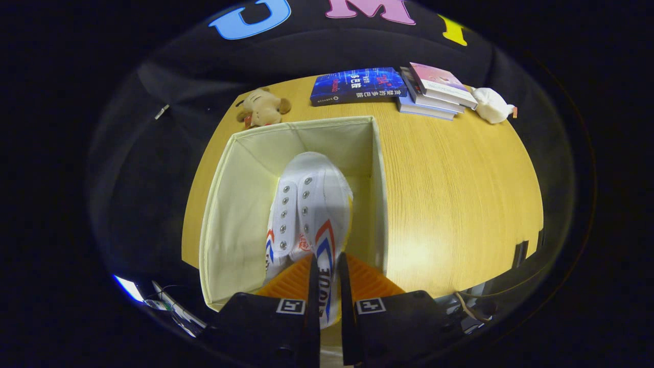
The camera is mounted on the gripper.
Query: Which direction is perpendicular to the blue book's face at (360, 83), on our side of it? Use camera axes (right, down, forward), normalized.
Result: x=-0.32, y=-0.37, z=-0.87
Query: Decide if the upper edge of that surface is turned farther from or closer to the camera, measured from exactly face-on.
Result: Farther from the camera.
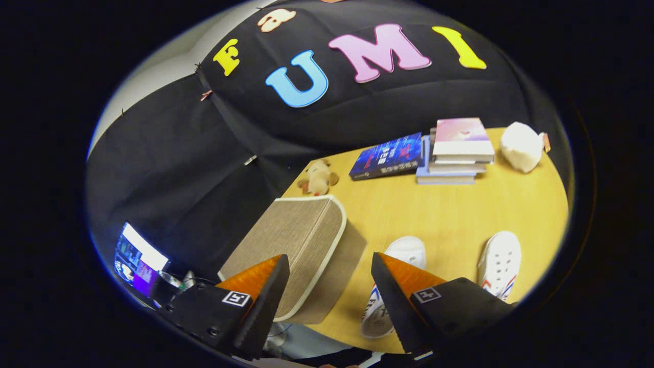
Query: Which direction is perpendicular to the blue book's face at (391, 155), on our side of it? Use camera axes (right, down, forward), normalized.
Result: x=-0.60, y=-0.70, z=-0.38
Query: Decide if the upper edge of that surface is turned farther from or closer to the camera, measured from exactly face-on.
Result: Farther from the camera.
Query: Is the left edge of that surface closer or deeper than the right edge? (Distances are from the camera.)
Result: Deeper.
